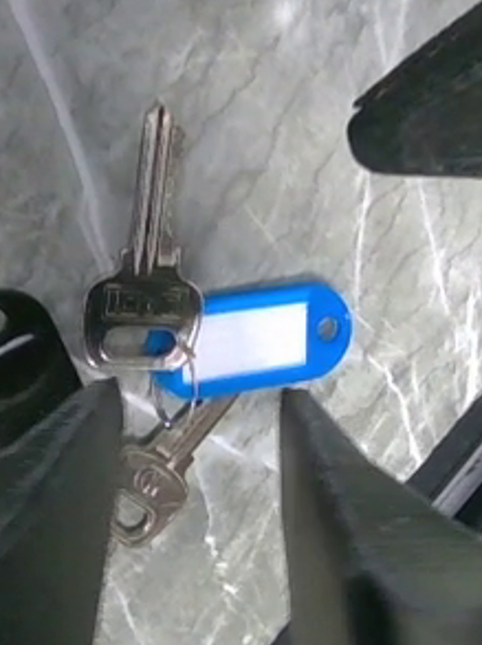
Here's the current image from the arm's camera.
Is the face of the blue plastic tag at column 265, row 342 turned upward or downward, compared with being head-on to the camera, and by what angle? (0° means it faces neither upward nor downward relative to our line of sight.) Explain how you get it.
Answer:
Normal (right, down, forward): (0.45, 0.27, -0.85)
Result: Downward by 19°
